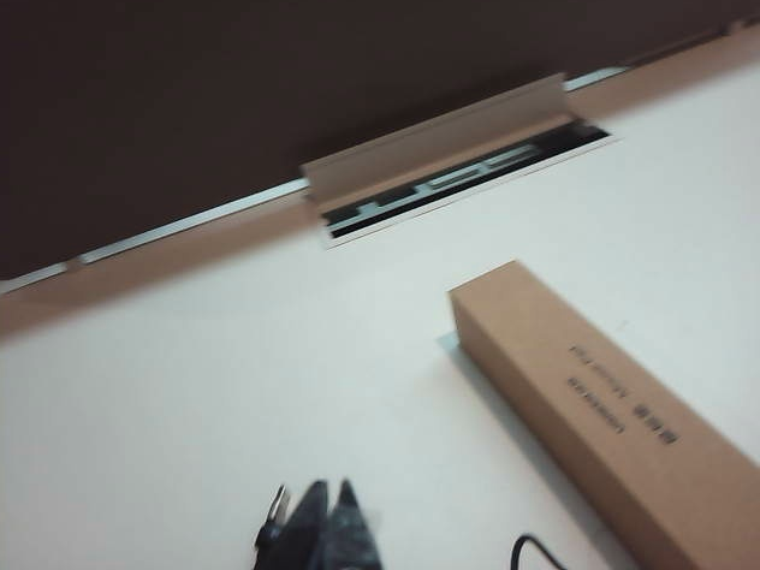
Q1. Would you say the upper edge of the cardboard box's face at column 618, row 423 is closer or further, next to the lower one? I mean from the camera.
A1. Further.

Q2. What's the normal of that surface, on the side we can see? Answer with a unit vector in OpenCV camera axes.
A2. (-0.22, -0.74, -0.63)

